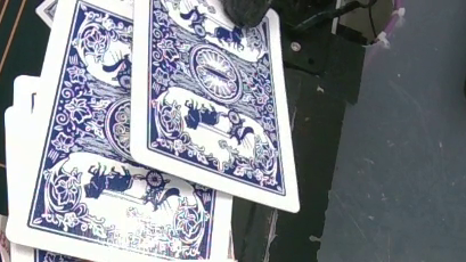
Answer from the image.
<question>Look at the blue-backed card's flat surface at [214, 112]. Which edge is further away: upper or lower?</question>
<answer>Upper</answer>
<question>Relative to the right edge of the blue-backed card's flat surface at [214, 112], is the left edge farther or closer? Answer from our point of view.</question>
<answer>Closer</answer>
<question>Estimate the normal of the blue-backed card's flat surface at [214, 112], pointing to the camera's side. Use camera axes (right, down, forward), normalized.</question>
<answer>x=0.49, y=-0.48, z=-0.73</answer>
